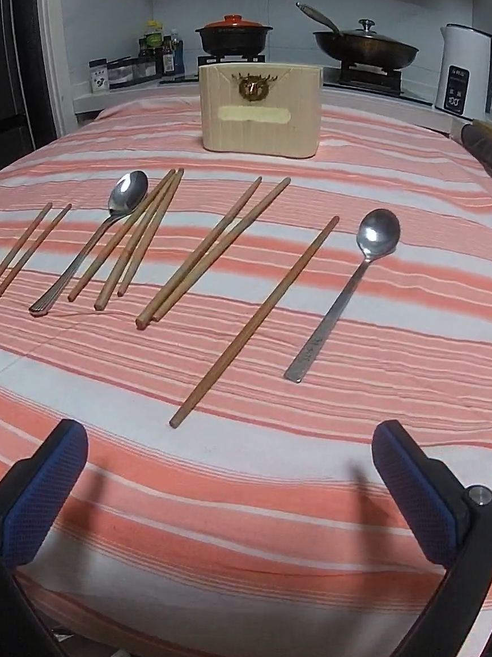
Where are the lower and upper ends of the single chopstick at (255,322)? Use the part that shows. (171,426) and (338,216)
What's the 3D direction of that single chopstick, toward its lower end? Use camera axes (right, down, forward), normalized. [-0.50, 0.61, -0.62]
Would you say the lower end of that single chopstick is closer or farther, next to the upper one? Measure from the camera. closer
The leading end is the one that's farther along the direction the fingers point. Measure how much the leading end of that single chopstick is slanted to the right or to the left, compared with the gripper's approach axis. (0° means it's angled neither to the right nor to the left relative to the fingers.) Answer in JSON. {"direction": "right", "degrees": 35}
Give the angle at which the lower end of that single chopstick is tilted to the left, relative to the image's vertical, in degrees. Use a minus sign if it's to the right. 39
